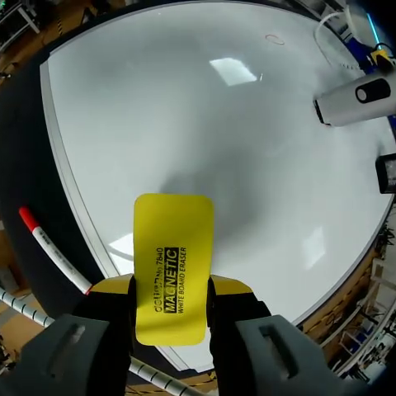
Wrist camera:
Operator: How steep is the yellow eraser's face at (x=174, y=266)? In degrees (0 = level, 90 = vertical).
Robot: 7°
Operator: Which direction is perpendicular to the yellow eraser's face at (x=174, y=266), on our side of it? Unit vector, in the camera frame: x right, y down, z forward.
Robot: (0.16, -0.11, -0.98)
